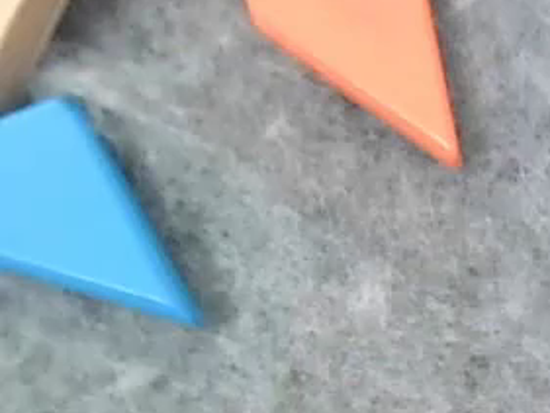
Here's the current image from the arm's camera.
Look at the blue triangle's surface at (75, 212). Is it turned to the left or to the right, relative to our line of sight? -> left
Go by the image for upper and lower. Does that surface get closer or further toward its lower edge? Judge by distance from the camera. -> closer
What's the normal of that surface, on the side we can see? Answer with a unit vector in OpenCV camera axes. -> x=-0.12, y=-0.27, z=-0.96
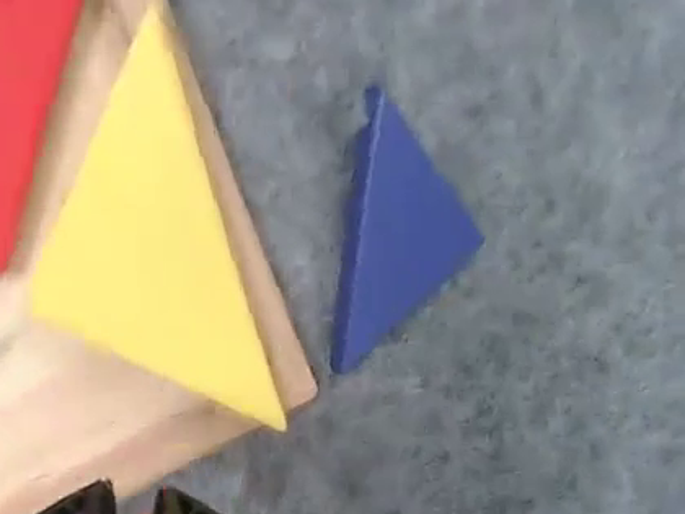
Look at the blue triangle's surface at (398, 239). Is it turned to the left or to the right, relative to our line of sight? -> right
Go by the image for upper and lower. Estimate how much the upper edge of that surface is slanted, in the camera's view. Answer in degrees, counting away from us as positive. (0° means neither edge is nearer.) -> -7
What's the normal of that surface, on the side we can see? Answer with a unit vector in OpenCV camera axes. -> x=0.38, y=0.13, z=-0.91
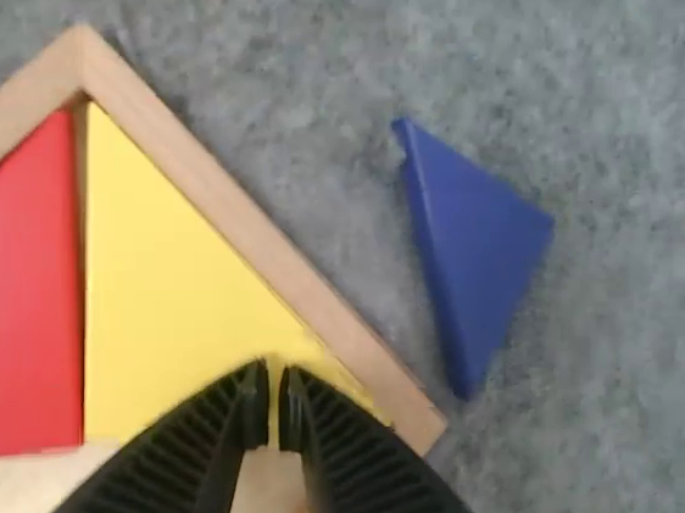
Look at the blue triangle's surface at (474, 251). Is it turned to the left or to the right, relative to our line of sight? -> right
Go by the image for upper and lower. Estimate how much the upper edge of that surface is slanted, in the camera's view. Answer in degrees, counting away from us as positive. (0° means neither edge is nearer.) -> -2
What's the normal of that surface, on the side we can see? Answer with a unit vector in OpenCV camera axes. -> x=0.28, y=0.04, z=-0.96
